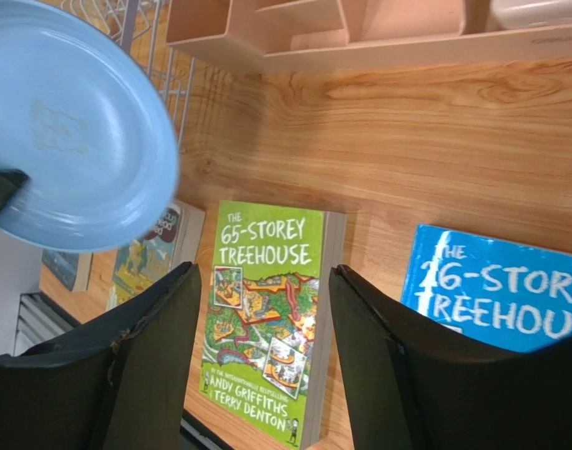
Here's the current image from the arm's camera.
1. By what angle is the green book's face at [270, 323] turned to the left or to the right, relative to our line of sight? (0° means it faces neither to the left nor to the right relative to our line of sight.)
42° to the left
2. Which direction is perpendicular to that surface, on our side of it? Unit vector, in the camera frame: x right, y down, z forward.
(-0.63, -0.03, -0.78)
